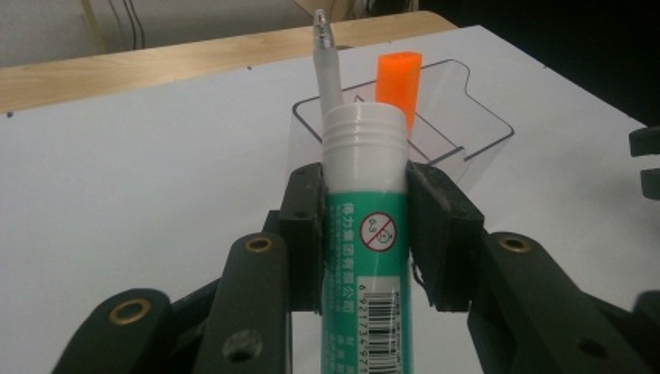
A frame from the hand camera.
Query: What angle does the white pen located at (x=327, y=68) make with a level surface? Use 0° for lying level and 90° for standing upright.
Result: 61 degrees.
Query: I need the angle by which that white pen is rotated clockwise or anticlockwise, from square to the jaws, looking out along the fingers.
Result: 7 degrees anticlockwise.
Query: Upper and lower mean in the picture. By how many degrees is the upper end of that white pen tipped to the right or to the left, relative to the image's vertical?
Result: 7 degrees to the left.
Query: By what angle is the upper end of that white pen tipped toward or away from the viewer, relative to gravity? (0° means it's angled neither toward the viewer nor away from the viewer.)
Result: 23 degrees away from the viewer.
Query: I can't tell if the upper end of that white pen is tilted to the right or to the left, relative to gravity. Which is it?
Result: To the left.
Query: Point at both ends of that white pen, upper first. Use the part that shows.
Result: (x=319, y=9) and (x=333, y=121)
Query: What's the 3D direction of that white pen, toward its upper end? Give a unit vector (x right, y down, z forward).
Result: [-0.13, -0.90, -0.42]
